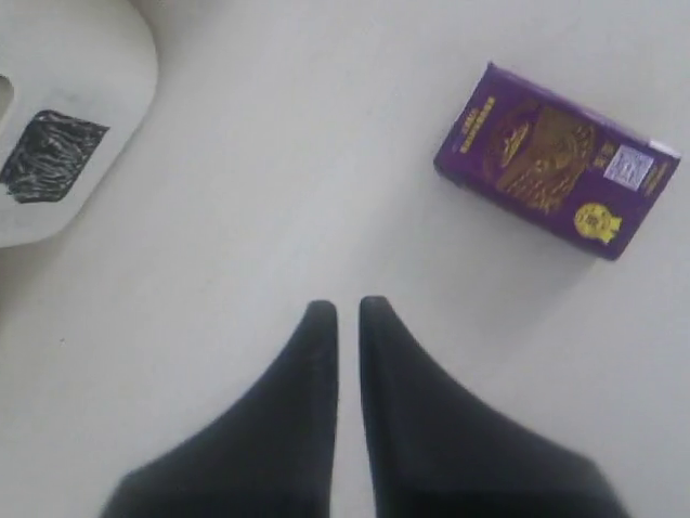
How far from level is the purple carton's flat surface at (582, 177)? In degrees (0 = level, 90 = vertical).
6 deg
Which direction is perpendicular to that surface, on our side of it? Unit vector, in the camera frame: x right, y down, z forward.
[-0.20, 0.10, -0.97]
